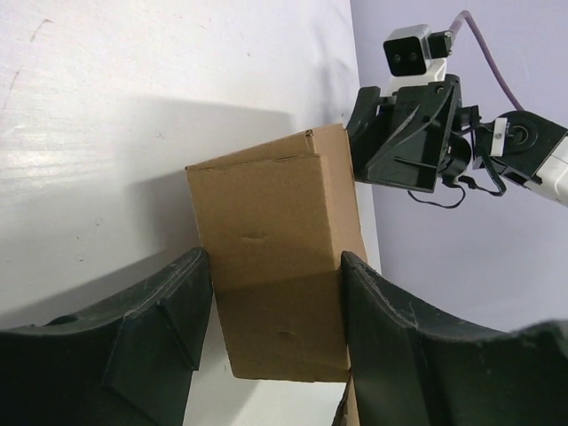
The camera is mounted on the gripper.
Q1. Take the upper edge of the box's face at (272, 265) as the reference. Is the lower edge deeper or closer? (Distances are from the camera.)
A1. Deeper

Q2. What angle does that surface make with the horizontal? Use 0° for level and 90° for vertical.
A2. 81 degrees

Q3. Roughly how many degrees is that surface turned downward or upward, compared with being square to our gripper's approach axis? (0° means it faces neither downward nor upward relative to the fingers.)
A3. 37 degrees up

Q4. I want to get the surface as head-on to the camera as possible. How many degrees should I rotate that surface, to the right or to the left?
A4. Turn it 18 degrees right

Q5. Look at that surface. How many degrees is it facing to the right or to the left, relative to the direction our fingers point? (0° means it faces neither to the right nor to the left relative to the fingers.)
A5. 17 degrees left

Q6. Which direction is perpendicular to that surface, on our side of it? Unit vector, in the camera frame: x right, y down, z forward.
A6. [-0.26, 0.23, -0.94]

